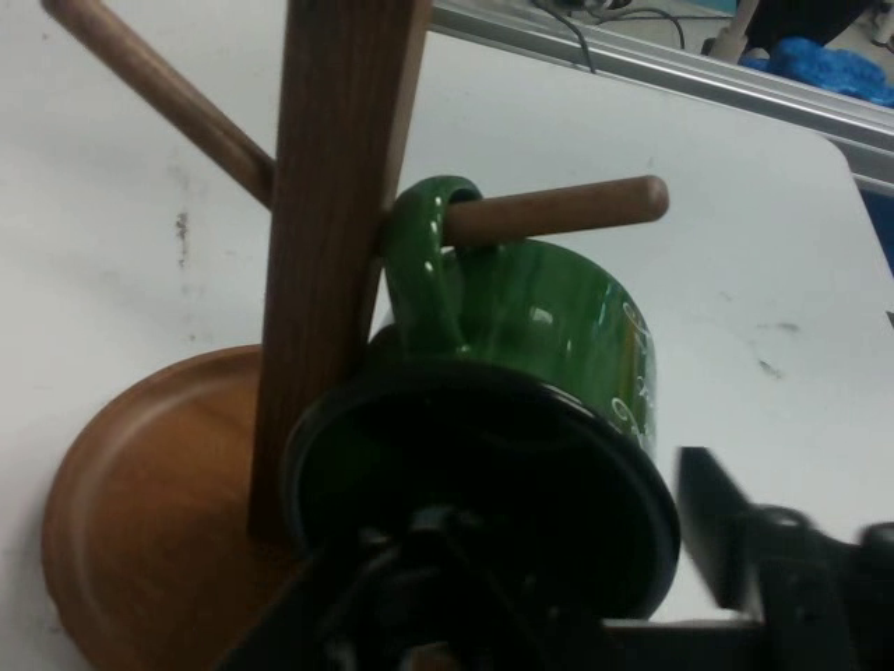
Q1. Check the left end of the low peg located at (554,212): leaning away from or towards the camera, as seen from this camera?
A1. away from the camera

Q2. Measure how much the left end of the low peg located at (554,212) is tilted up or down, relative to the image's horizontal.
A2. down by 8 degrees

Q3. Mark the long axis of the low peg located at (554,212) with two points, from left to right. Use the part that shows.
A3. (444,227) and (668,196)

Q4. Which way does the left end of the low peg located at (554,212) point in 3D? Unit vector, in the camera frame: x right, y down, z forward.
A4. x=-0.90, y=0.06, z=0.44

